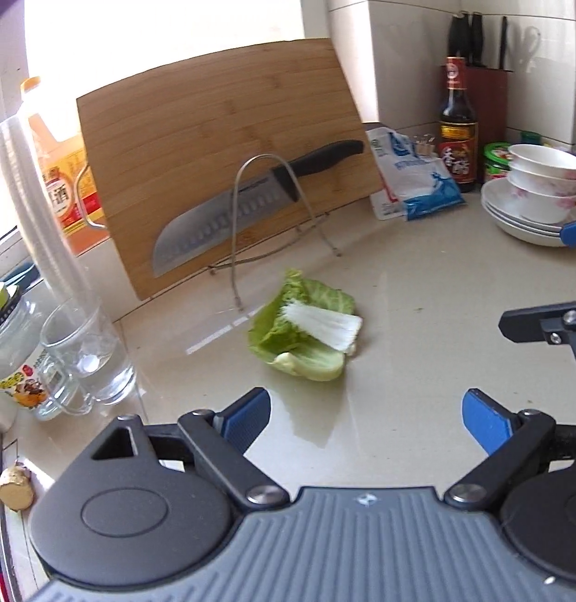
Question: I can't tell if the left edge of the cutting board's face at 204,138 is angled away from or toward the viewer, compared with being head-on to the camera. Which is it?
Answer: Toward.

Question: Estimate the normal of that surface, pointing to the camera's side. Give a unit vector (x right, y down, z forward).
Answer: x=0.38, y=0.09, z=-0.92

